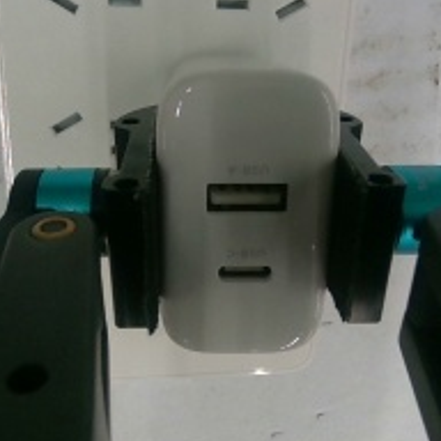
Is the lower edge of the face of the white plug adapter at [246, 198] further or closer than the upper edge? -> further
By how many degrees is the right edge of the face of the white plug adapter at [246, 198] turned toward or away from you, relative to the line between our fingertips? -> toward by 1°
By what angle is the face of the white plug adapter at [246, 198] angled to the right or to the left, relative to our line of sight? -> right by 5°
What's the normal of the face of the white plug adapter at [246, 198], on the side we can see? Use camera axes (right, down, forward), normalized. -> x=0.04, y=0.35, z=-0.93
